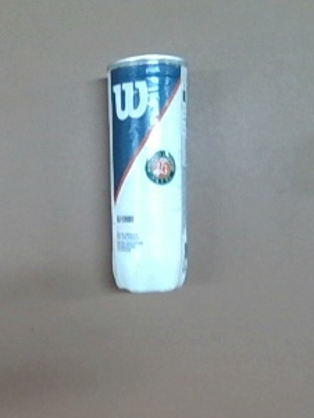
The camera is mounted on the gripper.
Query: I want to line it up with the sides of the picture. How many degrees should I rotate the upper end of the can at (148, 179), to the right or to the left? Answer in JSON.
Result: {"turn": "none", "degrees": 0}
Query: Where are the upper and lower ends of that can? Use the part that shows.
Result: (148, 55) and (149, 292)
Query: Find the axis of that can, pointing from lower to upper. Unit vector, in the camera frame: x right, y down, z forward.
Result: [-0.01, -1.00, -0.02]
